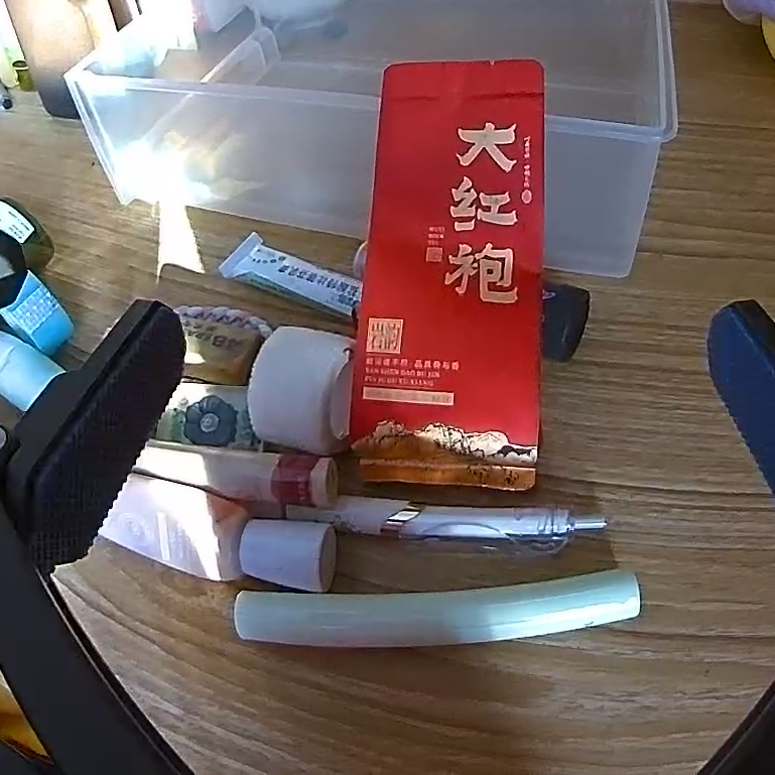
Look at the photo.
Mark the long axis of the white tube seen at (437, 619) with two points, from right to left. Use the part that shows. (639, 590) and (234, 616)
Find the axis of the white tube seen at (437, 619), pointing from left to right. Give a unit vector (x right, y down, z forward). x=0.99, y=-0.07, z=-0.11
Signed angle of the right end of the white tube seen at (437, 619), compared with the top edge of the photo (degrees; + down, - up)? -4
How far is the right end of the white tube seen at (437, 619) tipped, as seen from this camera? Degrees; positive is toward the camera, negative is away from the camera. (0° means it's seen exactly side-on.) 4
